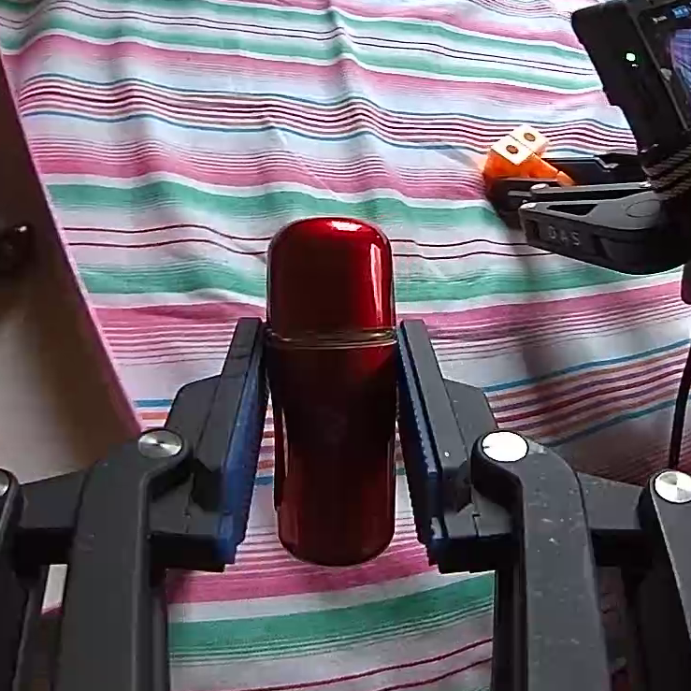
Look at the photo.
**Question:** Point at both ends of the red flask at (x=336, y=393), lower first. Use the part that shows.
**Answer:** (x=338, y=567) and (x=333, y=217)

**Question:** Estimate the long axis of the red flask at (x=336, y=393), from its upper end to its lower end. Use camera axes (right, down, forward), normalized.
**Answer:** x=0.02, y=1.00, z=0.05

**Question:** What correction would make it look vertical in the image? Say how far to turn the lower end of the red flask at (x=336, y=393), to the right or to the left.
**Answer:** Turn it 1 degree left.

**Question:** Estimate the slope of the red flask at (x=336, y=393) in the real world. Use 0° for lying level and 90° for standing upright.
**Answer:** 31 degrees.

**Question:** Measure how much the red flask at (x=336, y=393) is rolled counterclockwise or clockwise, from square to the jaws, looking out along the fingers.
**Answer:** 1 degree CCW.

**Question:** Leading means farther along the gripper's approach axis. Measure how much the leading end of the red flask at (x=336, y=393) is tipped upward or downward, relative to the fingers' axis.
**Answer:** 61 degrees up.

